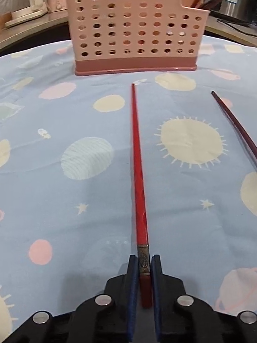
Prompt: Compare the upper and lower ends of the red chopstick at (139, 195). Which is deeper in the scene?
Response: the upper end

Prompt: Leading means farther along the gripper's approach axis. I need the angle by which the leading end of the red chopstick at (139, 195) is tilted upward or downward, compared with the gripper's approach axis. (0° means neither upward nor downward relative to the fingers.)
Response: 47 deg upward

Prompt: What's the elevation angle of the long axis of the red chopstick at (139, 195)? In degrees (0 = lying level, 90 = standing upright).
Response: 3 deg

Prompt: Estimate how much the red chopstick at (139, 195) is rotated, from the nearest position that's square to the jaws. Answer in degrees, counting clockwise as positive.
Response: -5

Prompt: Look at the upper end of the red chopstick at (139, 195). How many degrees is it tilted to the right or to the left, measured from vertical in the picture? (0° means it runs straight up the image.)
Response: 4 deg to the left

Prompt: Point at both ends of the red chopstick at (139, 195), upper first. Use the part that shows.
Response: (132, 83) and (147, 307)

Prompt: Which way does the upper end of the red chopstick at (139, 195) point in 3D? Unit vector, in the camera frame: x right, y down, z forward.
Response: (-0.03, -0.78, 0.62)

